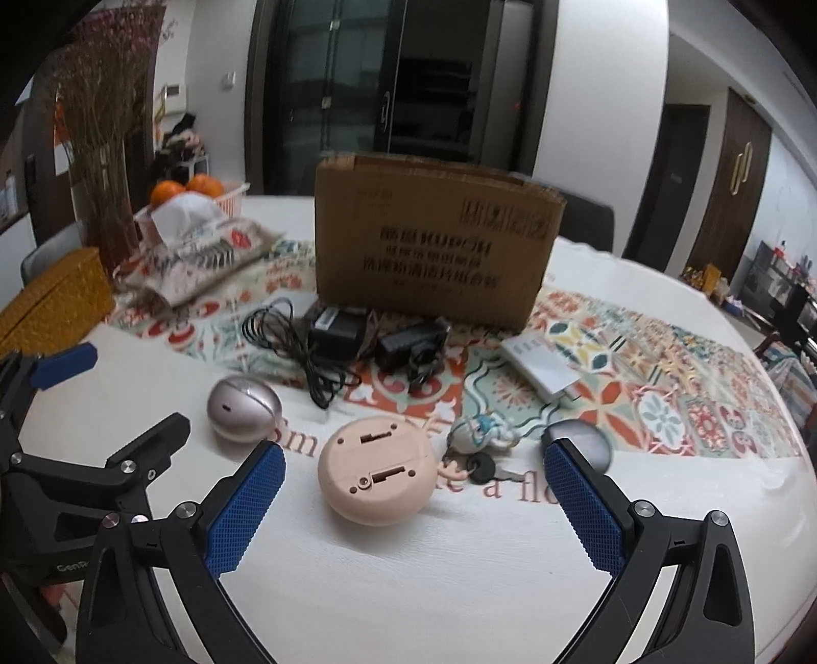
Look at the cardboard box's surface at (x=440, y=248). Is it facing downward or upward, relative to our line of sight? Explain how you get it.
Normal (right, down, forward): x=-0.11, y=0.60, z=-0.80
Result: Down.
